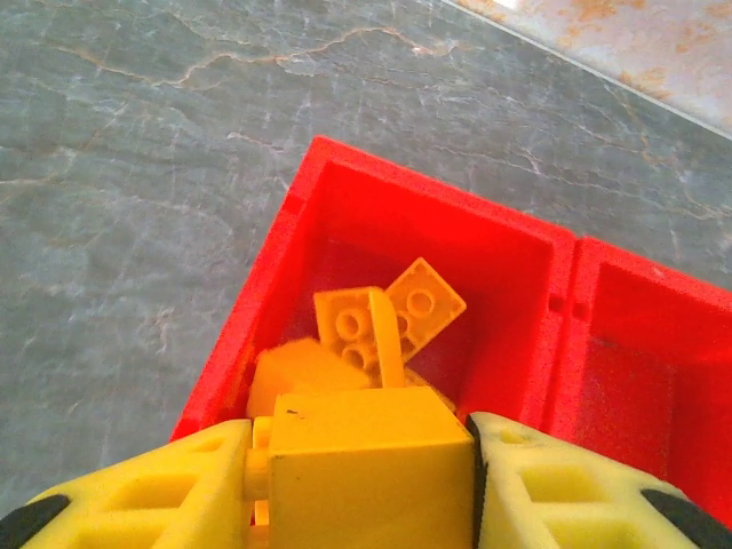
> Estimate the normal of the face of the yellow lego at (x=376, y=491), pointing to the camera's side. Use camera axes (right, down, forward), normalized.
[0.09, 0.08, -0.99]
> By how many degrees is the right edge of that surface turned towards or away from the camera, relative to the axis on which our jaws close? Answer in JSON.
{"direction": "away", "degrees": 6}
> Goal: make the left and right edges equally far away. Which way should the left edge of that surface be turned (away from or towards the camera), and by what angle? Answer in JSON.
{"turn": "away", "degrees": 8}
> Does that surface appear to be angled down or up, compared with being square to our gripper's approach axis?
Up
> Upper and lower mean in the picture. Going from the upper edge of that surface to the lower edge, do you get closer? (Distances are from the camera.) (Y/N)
N
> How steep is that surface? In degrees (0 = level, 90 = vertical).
24°
